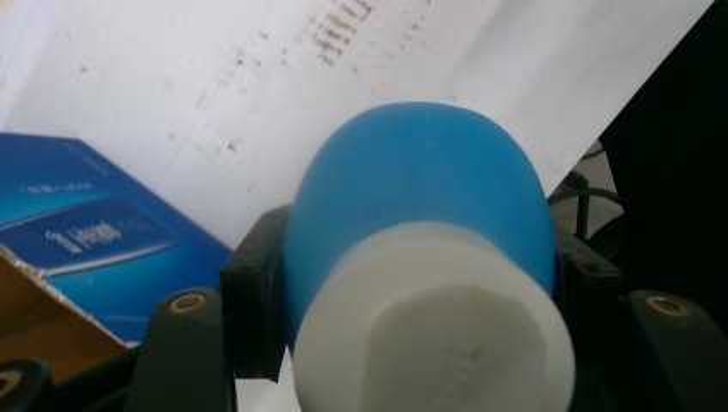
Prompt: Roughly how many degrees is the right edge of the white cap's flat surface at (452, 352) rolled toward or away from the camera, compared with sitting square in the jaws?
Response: 0°

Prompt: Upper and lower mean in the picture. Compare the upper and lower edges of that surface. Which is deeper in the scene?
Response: The lower edge

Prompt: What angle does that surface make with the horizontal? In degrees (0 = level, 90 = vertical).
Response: 5°

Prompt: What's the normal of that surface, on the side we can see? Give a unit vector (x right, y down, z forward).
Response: [-0.01, 0.09, -1.00]

